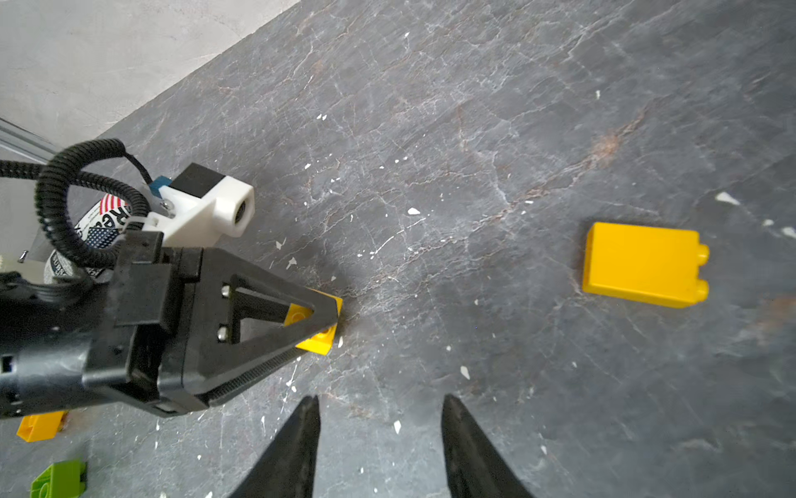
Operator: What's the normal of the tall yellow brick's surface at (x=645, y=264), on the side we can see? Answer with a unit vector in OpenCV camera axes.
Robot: x=-0.34, y=-0.29, z=-0.89
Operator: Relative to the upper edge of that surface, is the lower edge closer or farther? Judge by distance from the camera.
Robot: closer
